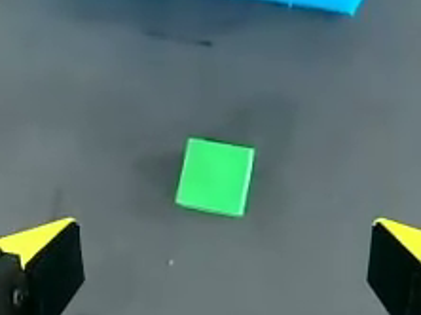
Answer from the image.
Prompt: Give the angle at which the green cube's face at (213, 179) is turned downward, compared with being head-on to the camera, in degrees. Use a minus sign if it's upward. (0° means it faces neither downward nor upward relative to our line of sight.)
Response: -8

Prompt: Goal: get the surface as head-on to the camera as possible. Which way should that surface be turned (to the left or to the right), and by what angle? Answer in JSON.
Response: {"turn": "right", "degrees": 3}

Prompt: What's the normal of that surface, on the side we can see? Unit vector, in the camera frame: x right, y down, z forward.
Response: x=-0.07, y=-0.19, z=-0.98

